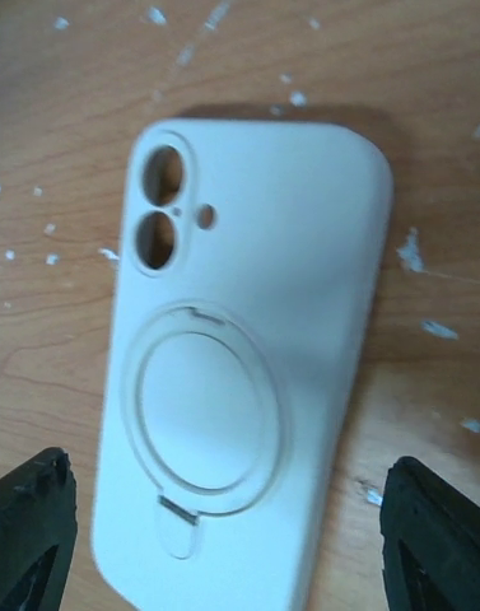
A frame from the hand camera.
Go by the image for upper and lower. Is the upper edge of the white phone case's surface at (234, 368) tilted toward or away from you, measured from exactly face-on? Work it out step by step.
Normal (right, down, forward): x=-0.57, y=0.08, z=-0.82
Result: toward
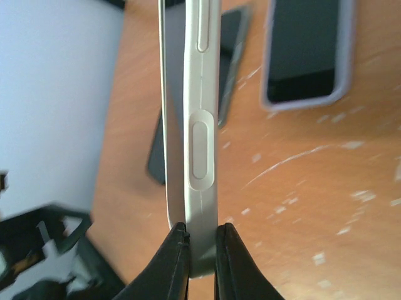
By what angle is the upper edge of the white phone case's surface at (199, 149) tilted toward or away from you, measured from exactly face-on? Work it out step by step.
Normal (right, down, forward): x=0.10, y=0.12, z=-0.99
Result: 7 deg toward
